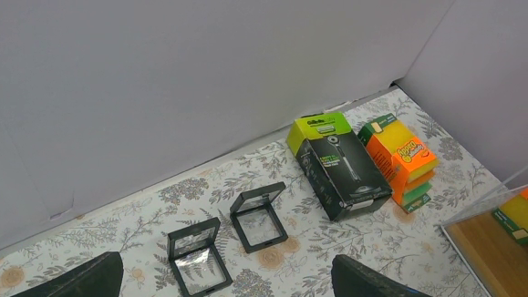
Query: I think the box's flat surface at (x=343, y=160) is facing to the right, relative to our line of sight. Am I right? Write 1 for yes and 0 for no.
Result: 1
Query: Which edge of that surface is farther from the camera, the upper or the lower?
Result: The upper edge.
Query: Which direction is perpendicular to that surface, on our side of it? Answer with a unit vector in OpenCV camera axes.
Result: (0.21, -0.61, -0.77)
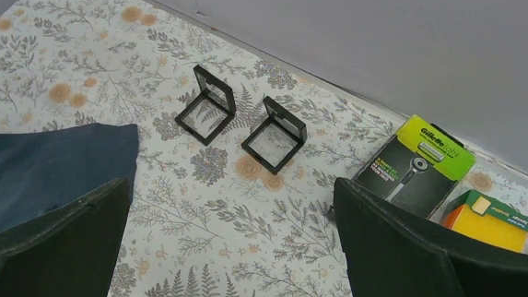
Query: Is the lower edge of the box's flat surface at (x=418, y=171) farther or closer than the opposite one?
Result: Closer.
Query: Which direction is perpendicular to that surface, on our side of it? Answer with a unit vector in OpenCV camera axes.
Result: (-0.06, -0.38, -0.92)
